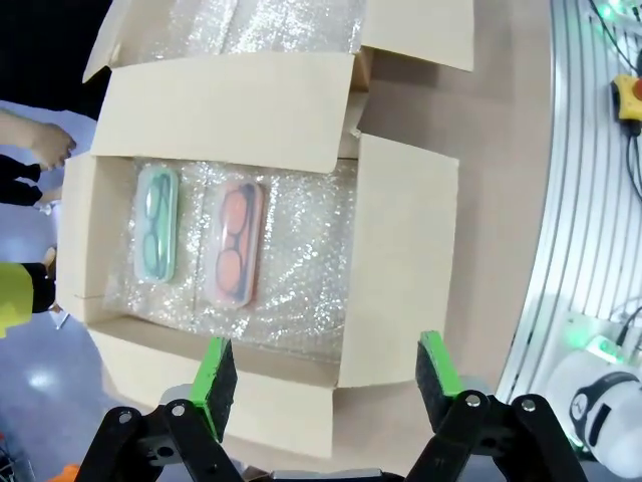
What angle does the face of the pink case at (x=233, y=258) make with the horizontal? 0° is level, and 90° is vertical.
1 degree
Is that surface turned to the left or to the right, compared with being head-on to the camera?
left
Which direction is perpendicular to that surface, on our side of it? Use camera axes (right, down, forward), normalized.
x=-0.24, y=-0.03, z=-0.97
